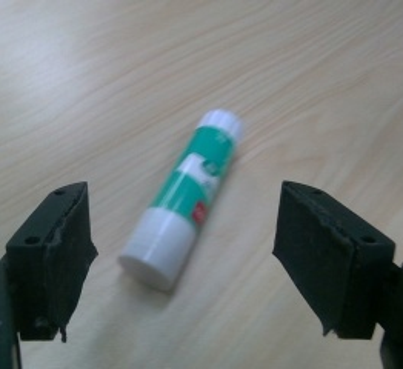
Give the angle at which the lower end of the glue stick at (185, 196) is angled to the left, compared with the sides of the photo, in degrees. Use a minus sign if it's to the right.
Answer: 29
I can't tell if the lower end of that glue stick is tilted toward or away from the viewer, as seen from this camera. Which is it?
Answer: toward
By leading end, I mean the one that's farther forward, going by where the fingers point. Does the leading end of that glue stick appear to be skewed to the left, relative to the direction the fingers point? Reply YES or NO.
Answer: NO
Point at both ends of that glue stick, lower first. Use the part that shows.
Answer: (140, 280) and (231, 112)
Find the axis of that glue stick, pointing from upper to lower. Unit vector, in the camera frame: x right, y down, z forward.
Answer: x=-0.38, y=0.73, z=-0.57
